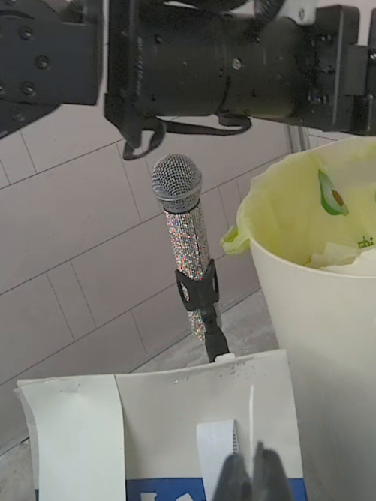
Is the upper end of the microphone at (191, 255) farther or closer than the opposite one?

closer

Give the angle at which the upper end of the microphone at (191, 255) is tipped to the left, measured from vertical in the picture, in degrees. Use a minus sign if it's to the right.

12

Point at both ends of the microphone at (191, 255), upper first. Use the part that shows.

(170, 154) and (213, 359)

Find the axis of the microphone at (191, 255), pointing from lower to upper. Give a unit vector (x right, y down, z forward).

(-0.19, -0.78, -0.59)

